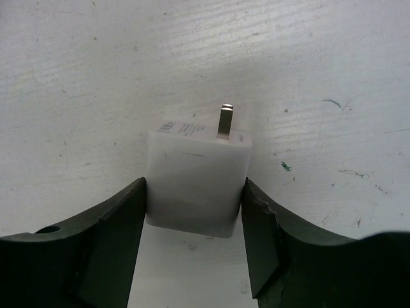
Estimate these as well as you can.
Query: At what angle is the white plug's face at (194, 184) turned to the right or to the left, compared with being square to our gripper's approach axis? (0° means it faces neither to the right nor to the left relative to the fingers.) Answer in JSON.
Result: {"direction": "left", "degrees": 7}
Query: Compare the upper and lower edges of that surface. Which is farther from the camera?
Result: Lower.
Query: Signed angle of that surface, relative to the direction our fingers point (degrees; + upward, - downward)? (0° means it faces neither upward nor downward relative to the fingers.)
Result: 31
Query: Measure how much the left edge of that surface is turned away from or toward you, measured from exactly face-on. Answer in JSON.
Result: {"direction": "away", "degrees": 9}
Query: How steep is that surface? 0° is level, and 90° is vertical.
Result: 1 degree.
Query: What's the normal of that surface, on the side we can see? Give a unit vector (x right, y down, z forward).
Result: [-0.10, 0.32, -0.94]
